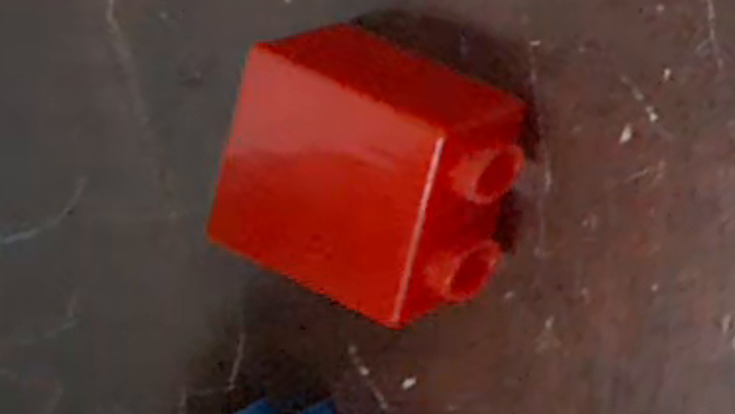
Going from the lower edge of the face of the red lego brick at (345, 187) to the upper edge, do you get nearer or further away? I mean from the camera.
Nearer
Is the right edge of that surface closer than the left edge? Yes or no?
Yes
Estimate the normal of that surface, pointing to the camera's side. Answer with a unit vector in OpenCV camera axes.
[-0.74, 0.25, -0.63]
